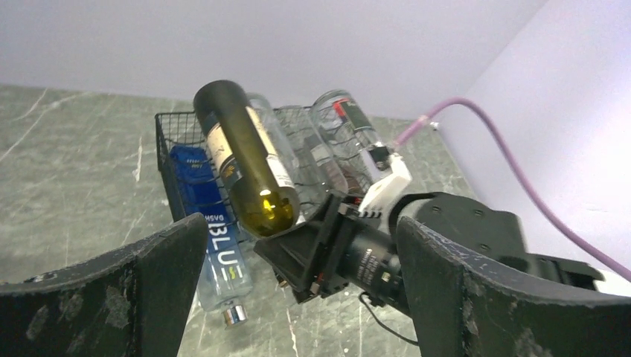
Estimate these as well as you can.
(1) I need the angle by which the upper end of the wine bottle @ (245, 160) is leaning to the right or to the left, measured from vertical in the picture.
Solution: 25 deg to the left
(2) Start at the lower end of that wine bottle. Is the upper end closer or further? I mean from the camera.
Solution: further
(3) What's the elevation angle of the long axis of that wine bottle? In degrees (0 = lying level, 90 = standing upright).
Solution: 4 deg
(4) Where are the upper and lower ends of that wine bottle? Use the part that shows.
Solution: (210, 83) and (278, 233)
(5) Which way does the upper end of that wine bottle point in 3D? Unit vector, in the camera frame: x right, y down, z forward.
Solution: (-0.44, -0.83, 0.34)
